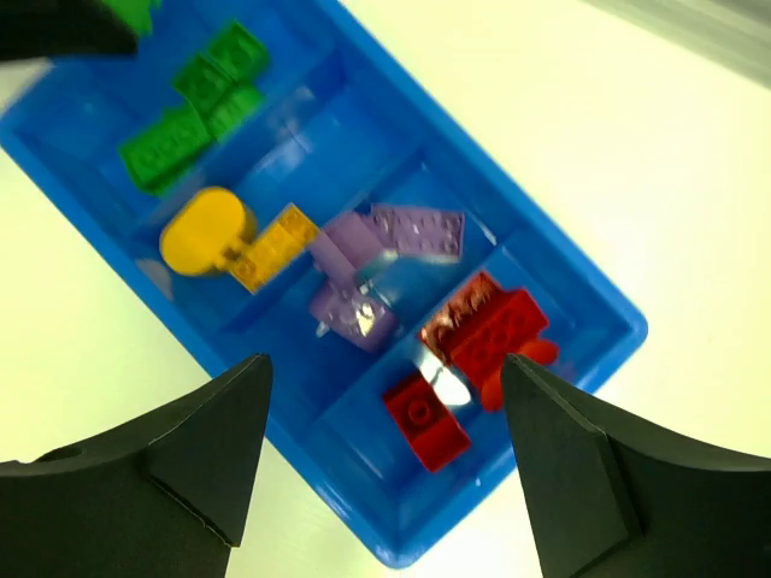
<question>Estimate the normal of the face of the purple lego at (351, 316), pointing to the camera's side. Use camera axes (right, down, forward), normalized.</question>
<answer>[-0.03, -0.08, -1.00]</answer>
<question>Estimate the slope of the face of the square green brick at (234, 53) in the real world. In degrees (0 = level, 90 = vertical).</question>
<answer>3°</answer>
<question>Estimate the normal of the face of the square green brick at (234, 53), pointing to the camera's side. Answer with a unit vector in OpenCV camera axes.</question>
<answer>[0.03, -0.05, -1.00]</answer>
